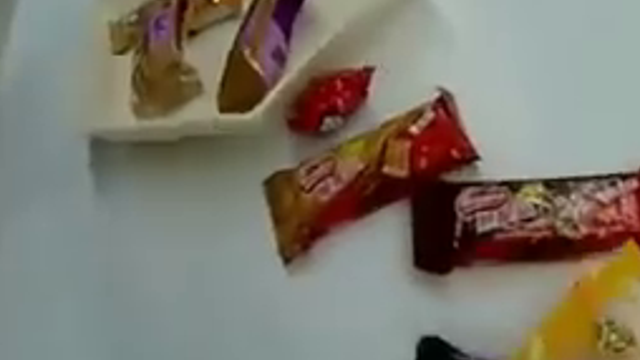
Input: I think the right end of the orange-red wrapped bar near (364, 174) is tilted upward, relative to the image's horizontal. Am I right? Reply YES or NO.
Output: YES
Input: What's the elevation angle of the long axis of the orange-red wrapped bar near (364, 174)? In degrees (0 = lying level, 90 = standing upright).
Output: 3°
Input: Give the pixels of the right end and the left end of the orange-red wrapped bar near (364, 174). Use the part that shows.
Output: (465, 125) and (265, 226)
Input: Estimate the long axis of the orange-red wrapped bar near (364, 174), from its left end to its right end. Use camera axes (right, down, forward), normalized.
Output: x=0.88, y=-0.43, z=-0.20
